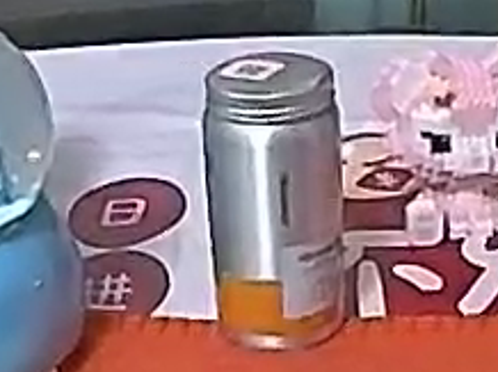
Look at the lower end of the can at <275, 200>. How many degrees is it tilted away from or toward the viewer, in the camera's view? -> 22 deg away from the viewer.
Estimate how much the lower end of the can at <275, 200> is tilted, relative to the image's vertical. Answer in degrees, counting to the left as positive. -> -4
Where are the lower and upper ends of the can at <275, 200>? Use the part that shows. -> <285, 350> and <266, 51>
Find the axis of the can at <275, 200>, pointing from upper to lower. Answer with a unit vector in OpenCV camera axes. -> [0.08, 0.93, 0.36]
